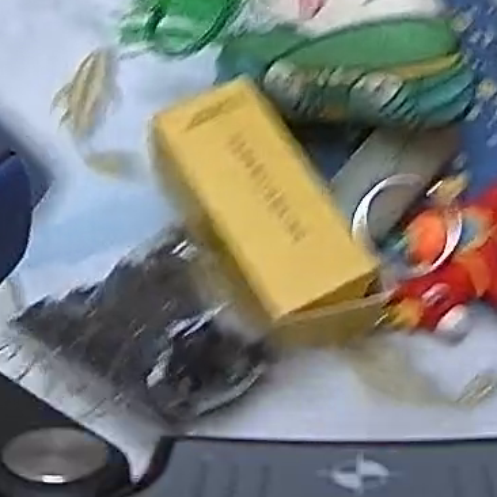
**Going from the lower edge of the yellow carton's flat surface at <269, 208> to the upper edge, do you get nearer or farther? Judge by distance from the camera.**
farther

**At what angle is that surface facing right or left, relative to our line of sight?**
right by 4°

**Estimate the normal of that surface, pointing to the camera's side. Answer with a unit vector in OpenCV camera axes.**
x=0.05, y=-0.44, z=-0.90

